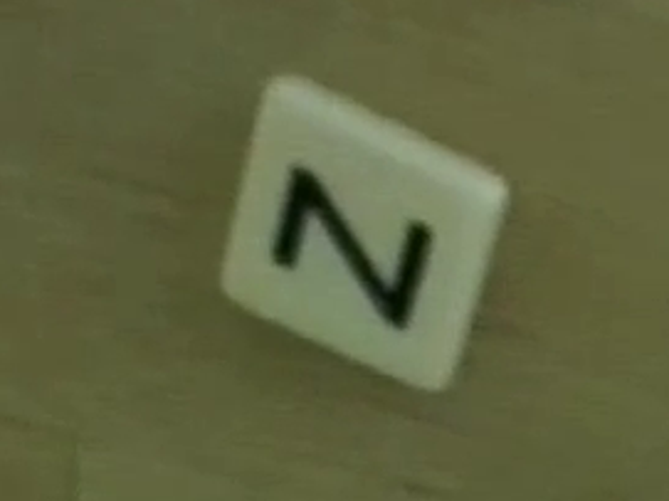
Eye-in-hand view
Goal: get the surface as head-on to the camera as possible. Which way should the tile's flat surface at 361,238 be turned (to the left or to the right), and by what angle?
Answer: turn it 24 degrees right
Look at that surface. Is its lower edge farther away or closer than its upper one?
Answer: farther away
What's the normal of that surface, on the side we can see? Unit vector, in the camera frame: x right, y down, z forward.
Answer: (-0.40, 0.22, -0.89)
